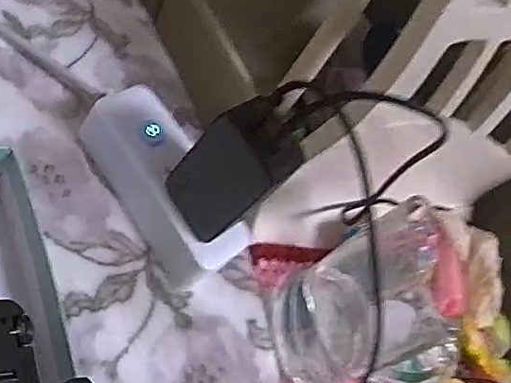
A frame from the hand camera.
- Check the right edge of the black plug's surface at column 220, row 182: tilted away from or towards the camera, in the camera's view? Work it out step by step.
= Normal (right, down, forward): x=-0.54, y=0.34, z=-0.77
Result: Towards the camera
